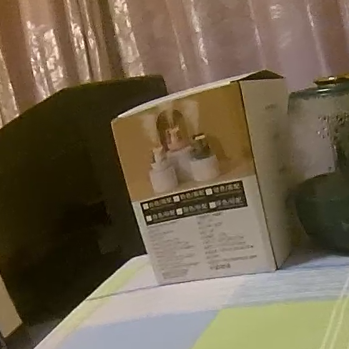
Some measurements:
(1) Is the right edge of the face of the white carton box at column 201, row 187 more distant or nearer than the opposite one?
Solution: Nearer.
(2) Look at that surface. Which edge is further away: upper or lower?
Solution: Lower.
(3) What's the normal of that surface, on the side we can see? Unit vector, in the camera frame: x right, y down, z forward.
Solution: (-0.48, 0.21, -0.85)
